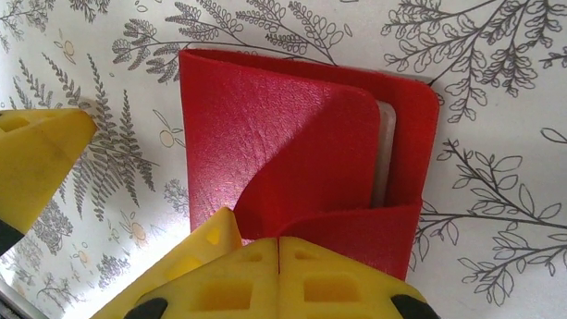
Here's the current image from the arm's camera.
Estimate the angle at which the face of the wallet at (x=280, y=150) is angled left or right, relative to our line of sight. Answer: left by 37°
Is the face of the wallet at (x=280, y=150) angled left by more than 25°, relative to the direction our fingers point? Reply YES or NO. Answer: YES
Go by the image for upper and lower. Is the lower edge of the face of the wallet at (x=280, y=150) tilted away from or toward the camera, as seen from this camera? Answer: away
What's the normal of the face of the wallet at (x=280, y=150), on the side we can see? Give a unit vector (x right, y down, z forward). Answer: x=-0.55, y=0.38, z=-0.74
